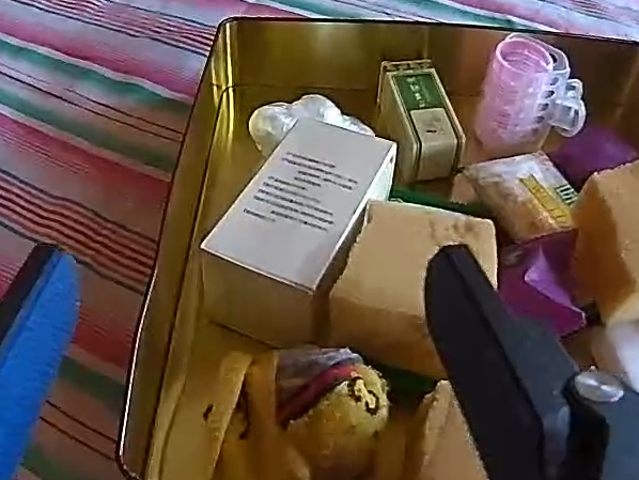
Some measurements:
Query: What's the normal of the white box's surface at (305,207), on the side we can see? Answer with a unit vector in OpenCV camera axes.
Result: (0.03, -0.66, -0.75)
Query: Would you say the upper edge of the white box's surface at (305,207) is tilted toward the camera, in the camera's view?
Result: No
